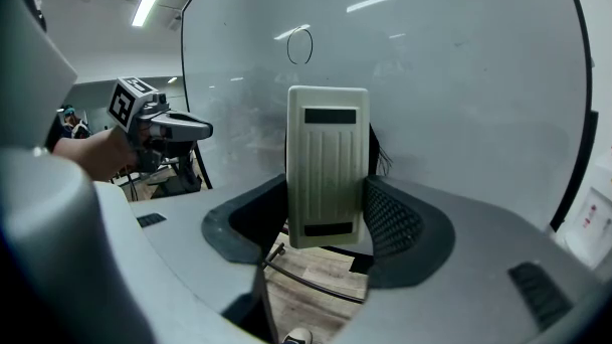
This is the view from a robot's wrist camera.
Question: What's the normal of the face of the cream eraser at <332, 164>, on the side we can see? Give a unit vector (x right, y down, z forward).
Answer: [0.05, 0.30, -0.95]

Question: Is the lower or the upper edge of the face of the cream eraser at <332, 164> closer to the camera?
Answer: the upper edge

